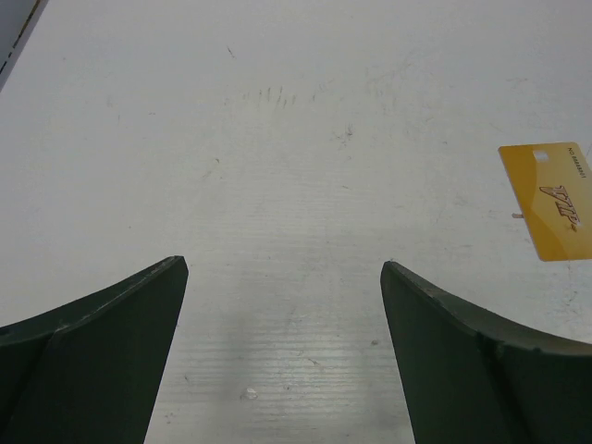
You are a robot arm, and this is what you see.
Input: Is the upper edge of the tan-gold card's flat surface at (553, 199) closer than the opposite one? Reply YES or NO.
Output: NO
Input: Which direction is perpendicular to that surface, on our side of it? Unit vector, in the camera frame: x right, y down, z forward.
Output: [-0.05, -0.47, -0.88]
